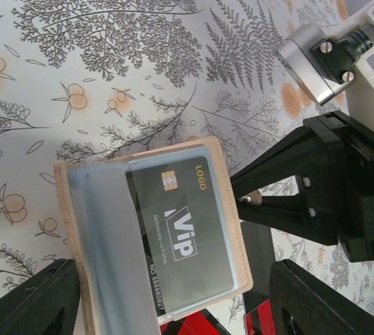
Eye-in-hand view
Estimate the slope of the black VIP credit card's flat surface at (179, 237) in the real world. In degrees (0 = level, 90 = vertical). 21°
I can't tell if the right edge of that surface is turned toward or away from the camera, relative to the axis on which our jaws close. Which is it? away from the camera
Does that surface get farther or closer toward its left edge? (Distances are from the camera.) closer
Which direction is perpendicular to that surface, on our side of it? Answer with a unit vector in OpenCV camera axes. x=0.38, y=-0.09, z=-0.92
